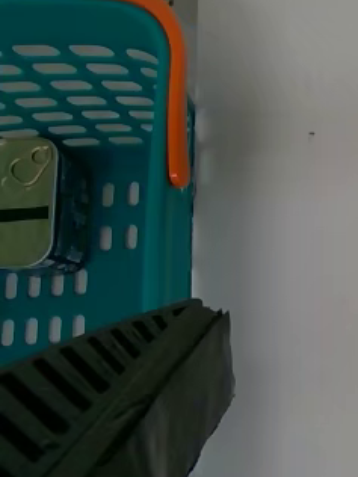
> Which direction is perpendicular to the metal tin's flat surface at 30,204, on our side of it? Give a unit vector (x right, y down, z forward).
x=-0.40, y=-0.25, z=-0.88
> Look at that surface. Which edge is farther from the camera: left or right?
left
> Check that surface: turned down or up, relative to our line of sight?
up
